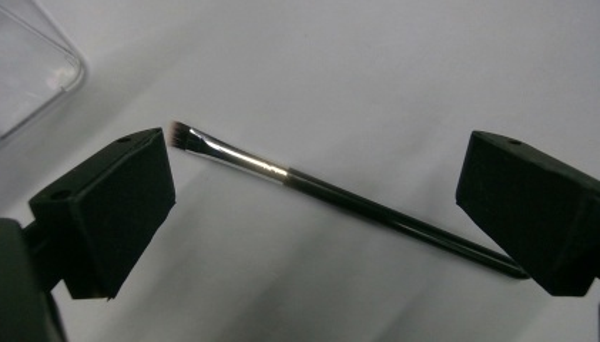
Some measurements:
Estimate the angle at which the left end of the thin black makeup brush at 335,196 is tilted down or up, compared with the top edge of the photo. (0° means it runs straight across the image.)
21 degrees up

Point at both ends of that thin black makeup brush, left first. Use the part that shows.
169,131 and 529,272

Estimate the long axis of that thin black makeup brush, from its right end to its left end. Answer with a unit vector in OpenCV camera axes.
[-0.93, -0.36, 0.02]

